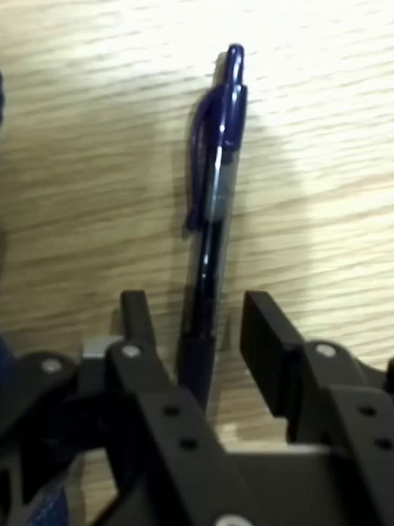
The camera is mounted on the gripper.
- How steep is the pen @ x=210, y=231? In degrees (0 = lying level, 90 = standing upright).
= 1 deg
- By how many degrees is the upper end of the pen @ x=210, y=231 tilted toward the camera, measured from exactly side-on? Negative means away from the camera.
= 9
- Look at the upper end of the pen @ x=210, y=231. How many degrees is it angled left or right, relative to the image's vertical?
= right by 6 deg
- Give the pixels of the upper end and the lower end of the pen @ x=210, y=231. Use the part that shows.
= x=229, y=44 and x=193, y=407
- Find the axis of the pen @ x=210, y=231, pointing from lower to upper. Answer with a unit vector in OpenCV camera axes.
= (0.09, -0.98, -0.20)
